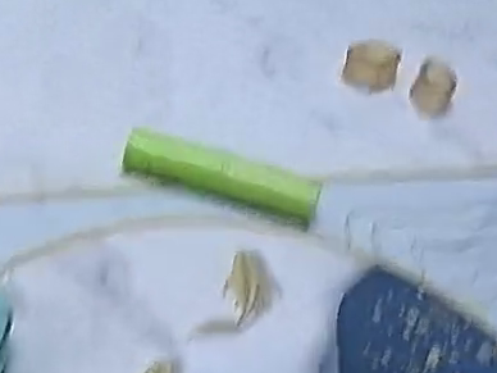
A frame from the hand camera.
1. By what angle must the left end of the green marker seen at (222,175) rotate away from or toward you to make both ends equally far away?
Turn it 3° toward me.
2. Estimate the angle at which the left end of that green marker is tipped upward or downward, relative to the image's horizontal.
17° up.
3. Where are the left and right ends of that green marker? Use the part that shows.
(126,147) and (318,204)
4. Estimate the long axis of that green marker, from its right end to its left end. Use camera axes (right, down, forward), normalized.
(-0.96, -0.29, 0.03)
